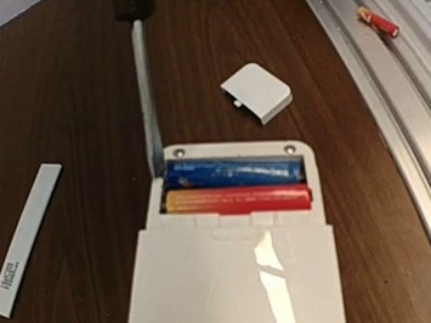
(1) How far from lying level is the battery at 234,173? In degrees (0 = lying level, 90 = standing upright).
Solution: 18 deg
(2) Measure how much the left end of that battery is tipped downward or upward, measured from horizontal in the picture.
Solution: Downward by 1 deg
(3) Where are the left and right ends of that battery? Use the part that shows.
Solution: 164,174 and 304,172
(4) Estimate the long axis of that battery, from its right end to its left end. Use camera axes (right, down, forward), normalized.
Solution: (-1.00, 0.02, 0.02)
